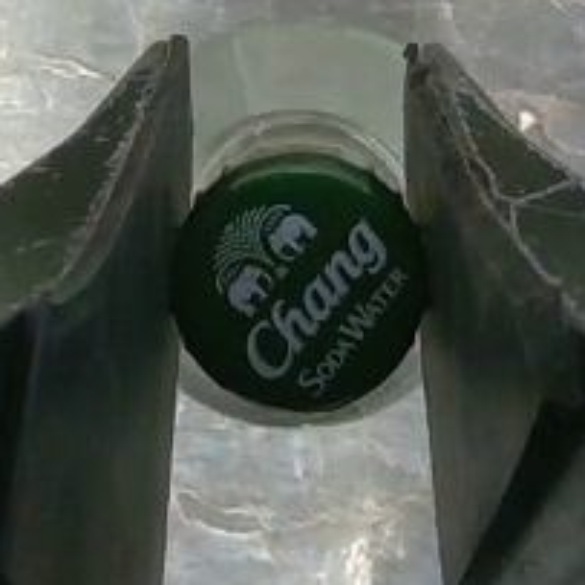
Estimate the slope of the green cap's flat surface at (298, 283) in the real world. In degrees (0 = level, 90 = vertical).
3 deg
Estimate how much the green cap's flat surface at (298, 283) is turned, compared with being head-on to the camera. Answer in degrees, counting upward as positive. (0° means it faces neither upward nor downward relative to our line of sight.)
-9
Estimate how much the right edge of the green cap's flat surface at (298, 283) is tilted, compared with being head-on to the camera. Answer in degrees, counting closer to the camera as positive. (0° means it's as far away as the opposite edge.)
0
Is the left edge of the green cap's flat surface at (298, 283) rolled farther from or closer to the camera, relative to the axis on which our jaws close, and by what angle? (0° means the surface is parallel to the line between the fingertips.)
closer by 1 deg
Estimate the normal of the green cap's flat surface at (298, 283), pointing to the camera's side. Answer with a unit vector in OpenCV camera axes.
[0.00, 0.16, -0.99]
